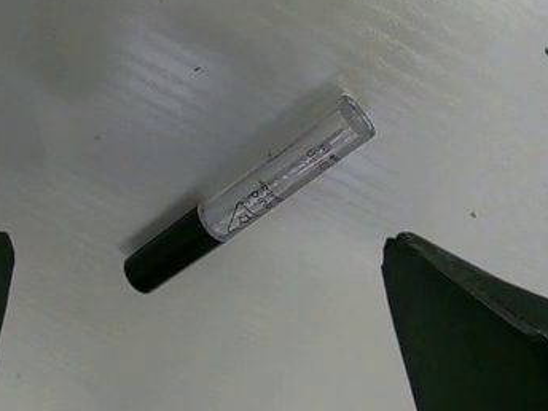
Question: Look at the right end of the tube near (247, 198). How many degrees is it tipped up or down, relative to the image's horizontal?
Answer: Up by 35°

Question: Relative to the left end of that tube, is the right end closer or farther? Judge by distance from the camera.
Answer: Closer

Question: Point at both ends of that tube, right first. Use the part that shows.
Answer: (365, 115) and (129, 280)

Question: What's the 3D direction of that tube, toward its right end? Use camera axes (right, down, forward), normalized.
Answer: x=0.77, y=-0.53, z=-0.35

